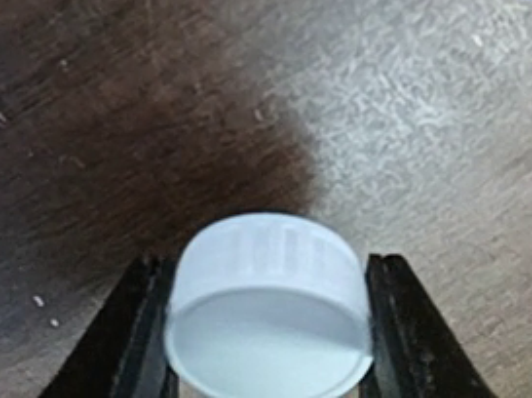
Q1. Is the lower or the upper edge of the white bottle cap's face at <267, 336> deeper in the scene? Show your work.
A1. Normal (right, down, forward): x=-0.03, y=0.55, z=-0.83
Result: lower

